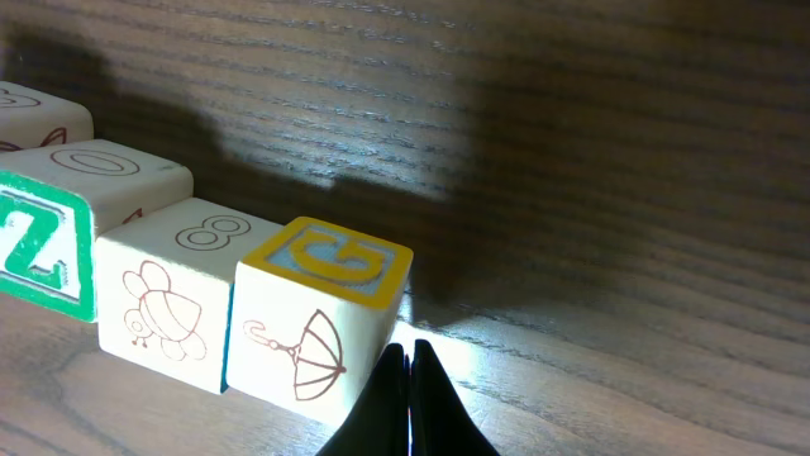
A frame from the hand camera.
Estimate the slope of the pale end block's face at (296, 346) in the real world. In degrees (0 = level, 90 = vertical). 2 degrees
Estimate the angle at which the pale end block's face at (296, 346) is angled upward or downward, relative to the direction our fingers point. up by 7 degrees
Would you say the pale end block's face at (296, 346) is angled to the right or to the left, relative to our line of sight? left
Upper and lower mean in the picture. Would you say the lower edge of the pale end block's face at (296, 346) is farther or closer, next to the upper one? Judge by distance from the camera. farther
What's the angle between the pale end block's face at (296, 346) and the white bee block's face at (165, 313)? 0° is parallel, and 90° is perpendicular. 2 degrees
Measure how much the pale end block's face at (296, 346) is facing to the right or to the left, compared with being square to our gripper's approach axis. left by 10 degrees
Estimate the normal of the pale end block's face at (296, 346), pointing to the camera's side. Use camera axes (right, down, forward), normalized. [-0.17, 0.31, -0.94]
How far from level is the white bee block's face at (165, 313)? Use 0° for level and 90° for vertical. 0 degrees
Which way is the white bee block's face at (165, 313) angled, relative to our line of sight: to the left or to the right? left
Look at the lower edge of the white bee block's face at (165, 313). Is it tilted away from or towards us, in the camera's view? away
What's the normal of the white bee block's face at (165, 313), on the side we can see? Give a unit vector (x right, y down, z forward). [-0.20, 0.32, -0.93]
